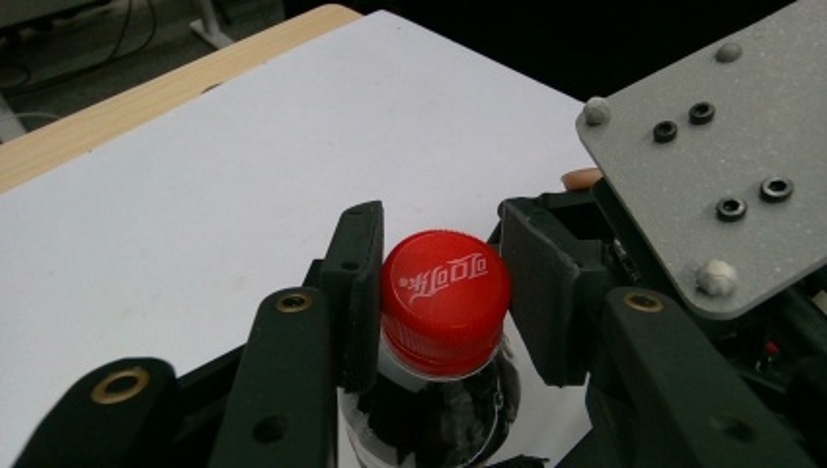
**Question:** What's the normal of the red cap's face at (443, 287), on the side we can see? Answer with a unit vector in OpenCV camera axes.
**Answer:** x=0.01, y=-0.65, z=-0.76

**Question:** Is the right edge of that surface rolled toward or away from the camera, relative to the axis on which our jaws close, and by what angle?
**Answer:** 0°

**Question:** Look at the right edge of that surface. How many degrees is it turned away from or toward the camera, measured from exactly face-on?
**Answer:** 4° away from the camera

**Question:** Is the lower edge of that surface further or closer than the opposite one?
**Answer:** Closer

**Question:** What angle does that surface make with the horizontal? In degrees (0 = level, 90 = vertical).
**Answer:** 5°

